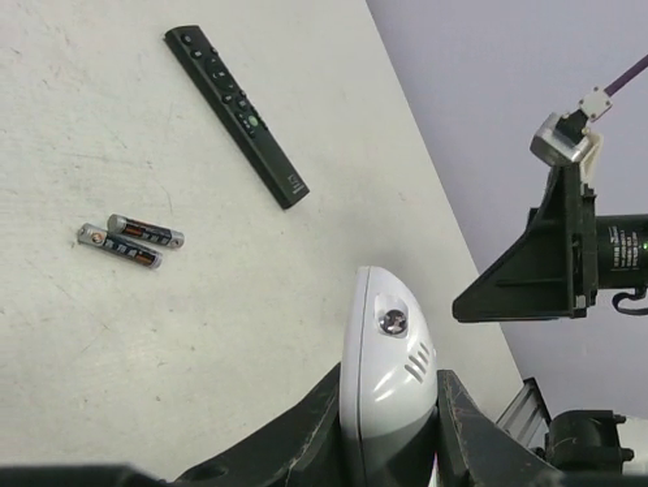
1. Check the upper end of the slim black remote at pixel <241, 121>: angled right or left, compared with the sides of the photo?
Left.
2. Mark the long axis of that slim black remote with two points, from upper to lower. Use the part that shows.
<176, 26> and <297, 202>
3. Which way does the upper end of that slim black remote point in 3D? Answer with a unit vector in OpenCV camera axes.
(-0.55, -0.81, -0.18)
